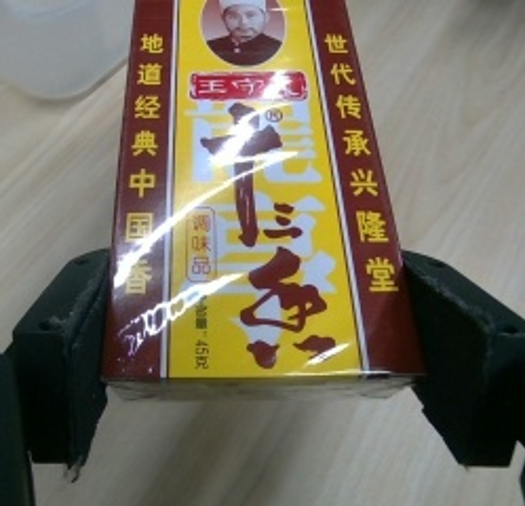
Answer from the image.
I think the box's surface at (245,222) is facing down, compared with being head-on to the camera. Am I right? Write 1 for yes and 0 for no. 0
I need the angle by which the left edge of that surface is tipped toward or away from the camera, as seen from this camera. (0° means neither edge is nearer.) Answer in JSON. {"direction": "toward", "degrees": 5}
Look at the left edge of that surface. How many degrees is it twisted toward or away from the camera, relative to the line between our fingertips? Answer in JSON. {"direction": "toward", "degrees": 1}
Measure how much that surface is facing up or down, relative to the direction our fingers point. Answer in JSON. {"direction": "up", "degrees": 40}
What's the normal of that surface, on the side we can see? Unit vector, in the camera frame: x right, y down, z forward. [0.12, -0.37, -0.92]
